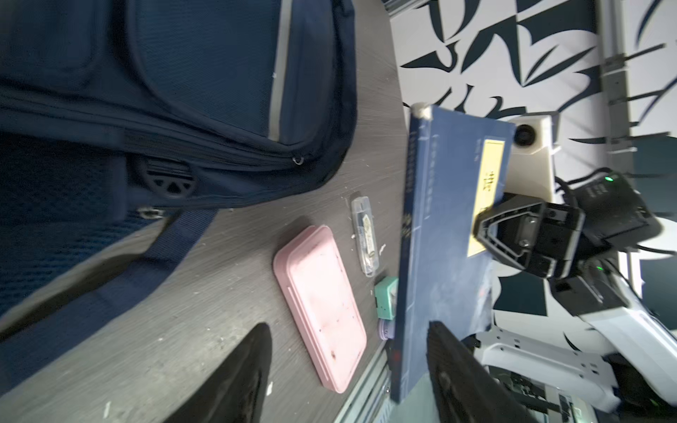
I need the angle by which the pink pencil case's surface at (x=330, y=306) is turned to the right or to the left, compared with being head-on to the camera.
53° right
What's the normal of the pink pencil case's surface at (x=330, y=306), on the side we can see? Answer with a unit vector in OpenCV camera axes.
(0.81, -0.08, -0.58)
